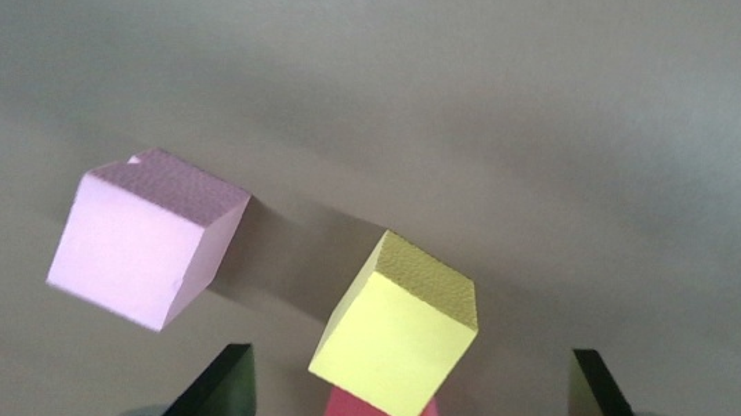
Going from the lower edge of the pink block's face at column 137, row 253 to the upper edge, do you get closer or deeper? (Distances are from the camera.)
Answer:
Closer.
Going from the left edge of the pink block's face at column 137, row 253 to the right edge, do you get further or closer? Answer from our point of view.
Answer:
Closer.
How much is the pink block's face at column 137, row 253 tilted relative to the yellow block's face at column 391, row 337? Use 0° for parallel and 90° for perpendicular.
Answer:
0 degrees.
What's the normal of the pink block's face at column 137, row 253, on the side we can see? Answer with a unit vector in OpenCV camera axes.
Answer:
[-0.15, 0.30, -0.94]
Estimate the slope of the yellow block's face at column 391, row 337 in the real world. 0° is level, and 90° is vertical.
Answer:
1 degree.
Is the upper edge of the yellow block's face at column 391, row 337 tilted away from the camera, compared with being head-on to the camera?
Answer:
No.
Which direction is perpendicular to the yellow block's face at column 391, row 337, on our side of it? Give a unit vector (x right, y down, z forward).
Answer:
[-0.15, 0.30, -0.94]
